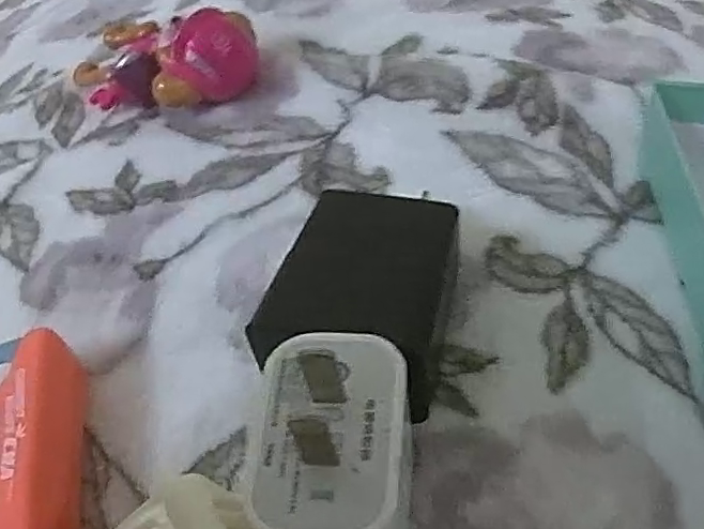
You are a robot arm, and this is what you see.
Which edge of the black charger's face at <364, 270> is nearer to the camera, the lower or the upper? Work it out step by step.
Normal (right, down, forward): (-0.13, -0.71, -0.69)
Result: lower
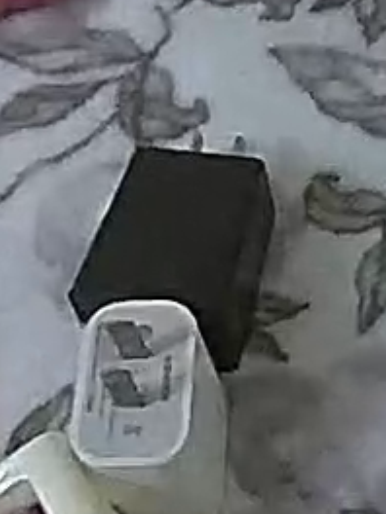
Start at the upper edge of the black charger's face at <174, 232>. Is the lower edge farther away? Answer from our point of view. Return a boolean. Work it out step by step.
Normal (right, down, forward): (-0.20, -0.61, -0.77)
Result: false
